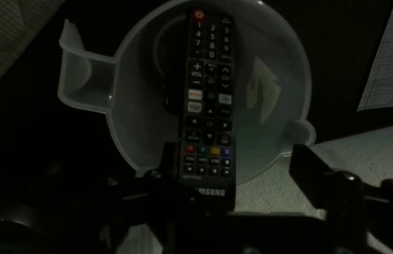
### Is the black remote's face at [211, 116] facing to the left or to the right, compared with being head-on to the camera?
right

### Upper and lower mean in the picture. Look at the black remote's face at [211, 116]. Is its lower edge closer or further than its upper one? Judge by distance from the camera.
closer

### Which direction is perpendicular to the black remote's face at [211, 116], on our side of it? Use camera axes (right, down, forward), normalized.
x=0.26, y=-0.27, z=-0.93

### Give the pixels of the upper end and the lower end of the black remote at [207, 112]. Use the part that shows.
[209, 8] and [206, 210]

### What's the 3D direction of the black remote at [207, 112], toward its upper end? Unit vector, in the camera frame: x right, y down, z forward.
x=0.03, y=-0.96, z=0.29

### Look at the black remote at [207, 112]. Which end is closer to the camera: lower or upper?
lower

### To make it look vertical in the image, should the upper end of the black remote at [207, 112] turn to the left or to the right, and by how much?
turn it left by 1°

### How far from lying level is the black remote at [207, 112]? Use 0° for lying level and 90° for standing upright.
51°

